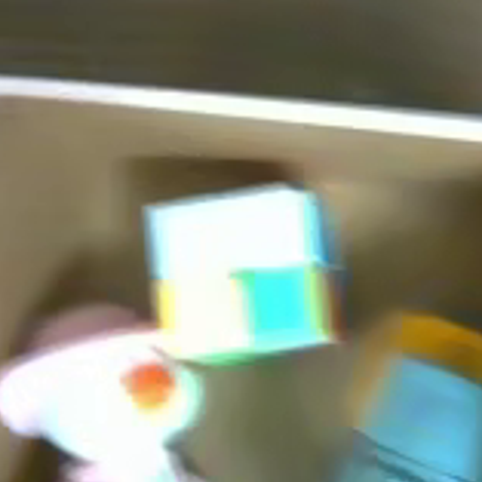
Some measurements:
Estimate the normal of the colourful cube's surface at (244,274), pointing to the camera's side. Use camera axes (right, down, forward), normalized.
(-0.26, -0.13, -0.96)
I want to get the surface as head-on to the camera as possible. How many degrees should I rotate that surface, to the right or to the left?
turn it to the right by 15°
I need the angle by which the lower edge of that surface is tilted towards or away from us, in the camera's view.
towards us by 6°
